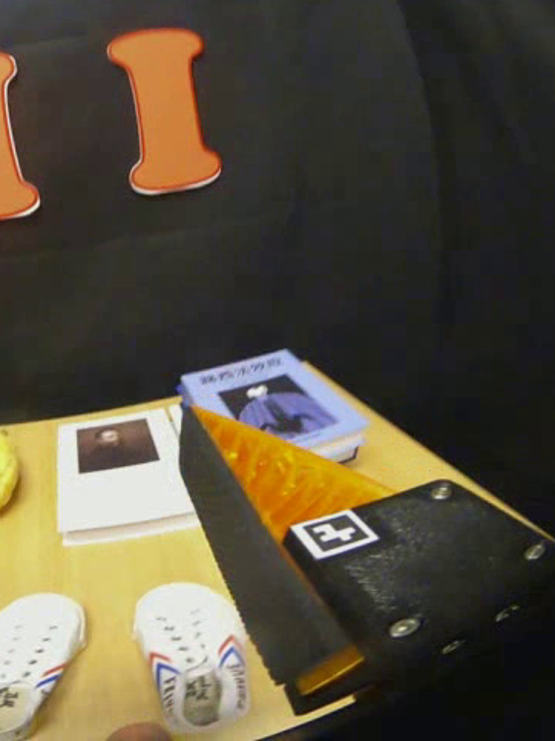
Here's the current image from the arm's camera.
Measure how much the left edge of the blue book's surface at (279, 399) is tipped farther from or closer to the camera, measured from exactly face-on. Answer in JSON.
{"direction": "farther", "degrees": 6}
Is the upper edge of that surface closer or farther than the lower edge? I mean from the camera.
farther
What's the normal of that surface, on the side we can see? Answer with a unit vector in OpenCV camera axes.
(-0.08, -0.83, -0.55)
